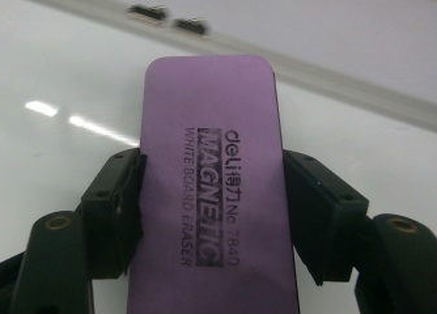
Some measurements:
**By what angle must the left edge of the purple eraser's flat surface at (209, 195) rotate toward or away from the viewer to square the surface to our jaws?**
Turn it toward the viewer by 4°.

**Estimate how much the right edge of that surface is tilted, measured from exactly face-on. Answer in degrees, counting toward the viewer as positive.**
-2

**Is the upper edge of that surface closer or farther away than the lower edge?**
Farther away.

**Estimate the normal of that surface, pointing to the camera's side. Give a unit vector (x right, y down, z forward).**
(0.06, -0.31, -0.95)

